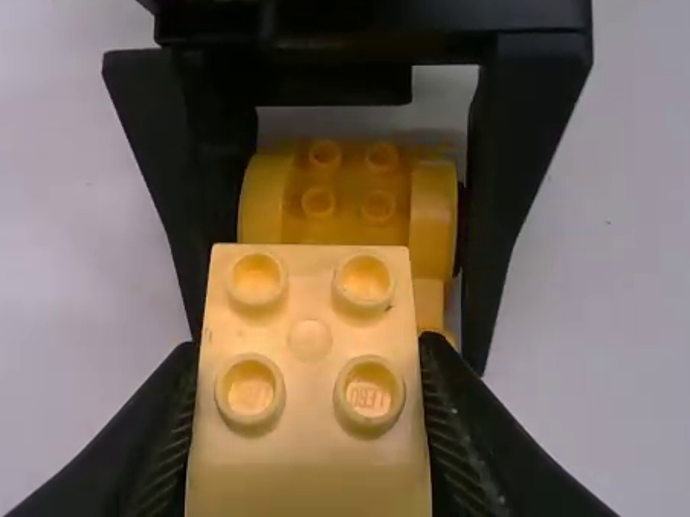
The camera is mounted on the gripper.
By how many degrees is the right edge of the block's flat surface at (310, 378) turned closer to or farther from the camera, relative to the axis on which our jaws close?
Closer by 1 deg
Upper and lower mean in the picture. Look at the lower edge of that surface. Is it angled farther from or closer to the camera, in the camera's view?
Closer
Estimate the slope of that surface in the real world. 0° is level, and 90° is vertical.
2 deg
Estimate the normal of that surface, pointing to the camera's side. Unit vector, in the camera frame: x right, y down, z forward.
x=0.03, y=-0.43, z=-0.90
